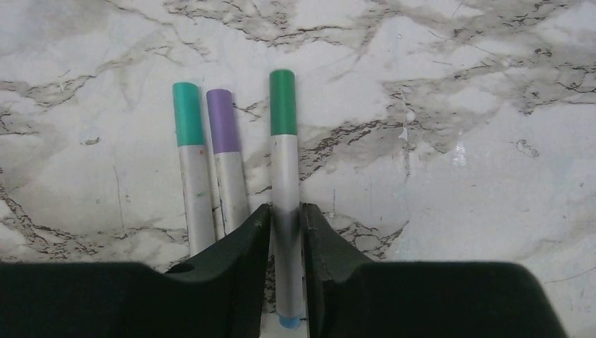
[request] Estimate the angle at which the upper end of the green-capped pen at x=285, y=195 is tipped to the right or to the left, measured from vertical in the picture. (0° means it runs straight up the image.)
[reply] left by 2°
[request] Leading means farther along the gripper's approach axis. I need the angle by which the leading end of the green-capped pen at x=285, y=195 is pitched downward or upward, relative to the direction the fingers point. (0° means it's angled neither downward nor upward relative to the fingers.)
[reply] up by 42°
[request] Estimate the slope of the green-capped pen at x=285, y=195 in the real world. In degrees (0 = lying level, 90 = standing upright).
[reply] 2°
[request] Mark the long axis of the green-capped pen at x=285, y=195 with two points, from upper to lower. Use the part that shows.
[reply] x=281, y=69 and x=290, y=328
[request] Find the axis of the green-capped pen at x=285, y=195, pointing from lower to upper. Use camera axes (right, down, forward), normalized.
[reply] [-0.03, -1.00, -0.03]
